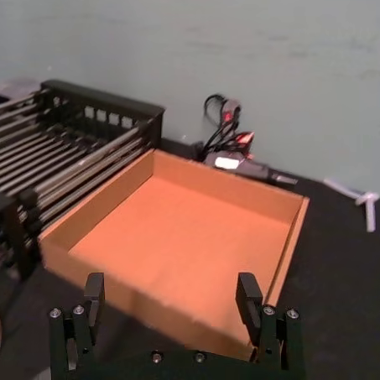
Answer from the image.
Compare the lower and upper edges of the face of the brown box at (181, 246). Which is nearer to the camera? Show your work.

Normal (right, down, forward): x=0.10, y=-0.82, z=-0.56
Result: The lower edge.

